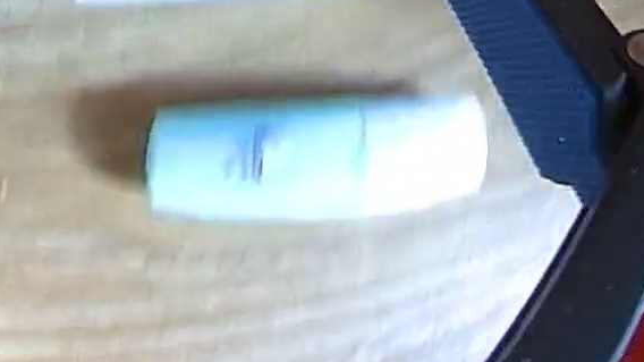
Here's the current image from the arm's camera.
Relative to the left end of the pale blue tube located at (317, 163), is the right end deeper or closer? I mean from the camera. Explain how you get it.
Ends: right (489, 145); left (144, 161)
Axis, left to right (right, down, forward): x=0.96, y=-0.02, z=0.27
Result: deeper
